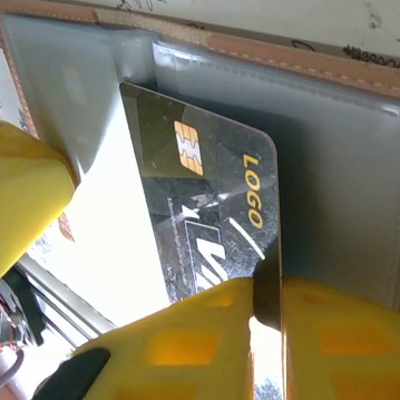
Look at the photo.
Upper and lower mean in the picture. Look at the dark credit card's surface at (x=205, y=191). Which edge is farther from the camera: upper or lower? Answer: the lower edge
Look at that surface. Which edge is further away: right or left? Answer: the left edge
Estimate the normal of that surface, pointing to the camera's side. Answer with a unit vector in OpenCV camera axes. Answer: x=-0.74, y=0.44, z=-0.50
